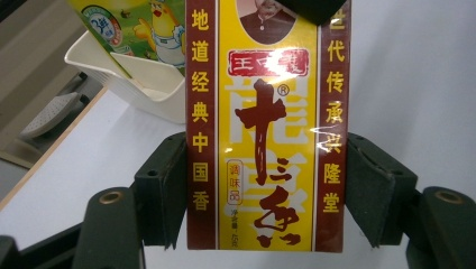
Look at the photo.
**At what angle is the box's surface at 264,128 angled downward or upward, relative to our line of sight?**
down by 3 degrees

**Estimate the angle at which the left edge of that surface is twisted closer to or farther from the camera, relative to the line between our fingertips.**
farther by 3 degrees

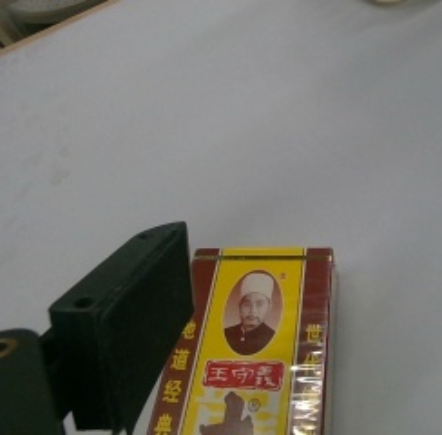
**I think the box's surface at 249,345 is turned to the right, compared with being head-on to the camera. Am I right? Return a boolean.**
false

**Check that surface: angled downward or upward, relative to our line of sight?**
up

